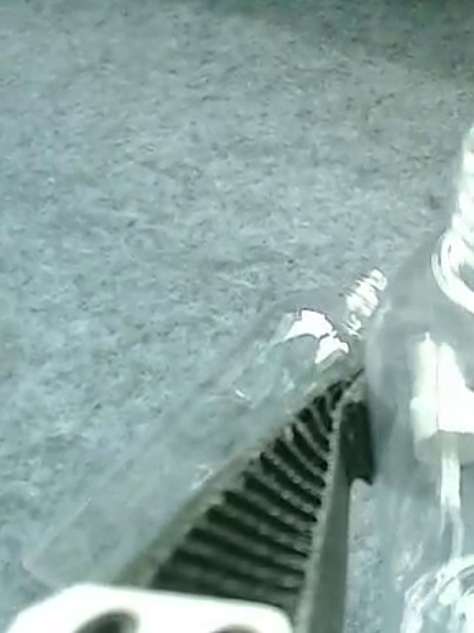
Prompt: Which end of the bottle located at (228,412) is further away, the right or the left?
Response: right

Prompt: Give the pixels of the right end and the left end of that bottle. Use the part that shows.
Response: (376,269) and (47,588)

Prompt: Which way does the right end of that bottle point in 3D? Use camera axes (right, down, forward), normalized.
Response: x=0.70, y=-0.65, z=0.29

